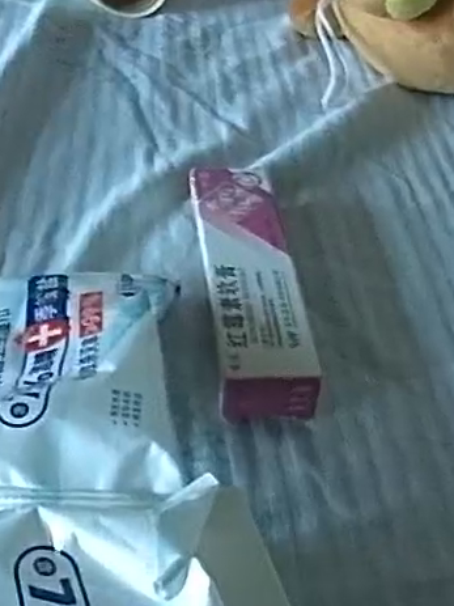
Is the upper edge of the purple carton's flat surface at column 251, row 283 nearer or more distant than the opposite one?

more distant

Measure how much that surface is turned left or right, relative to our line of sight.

8 degrees right

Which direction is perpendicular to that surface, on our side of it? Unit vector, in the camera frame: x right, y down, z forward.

[0.08, -0.72, -0.69]

